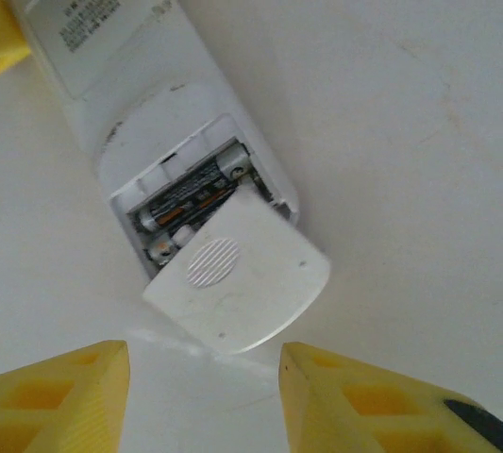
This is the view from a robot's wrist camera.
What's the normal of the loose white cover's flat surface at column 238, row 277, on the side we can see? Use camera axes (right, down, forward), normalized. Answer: [-0.11, 0.07, -0.99]
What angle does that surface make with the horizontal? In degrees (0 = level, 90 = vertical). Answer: 4 deg
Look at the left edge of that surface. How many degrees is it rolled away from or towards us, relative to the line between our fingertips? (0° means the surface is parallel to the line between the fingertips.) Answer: Away from us by 14 deg
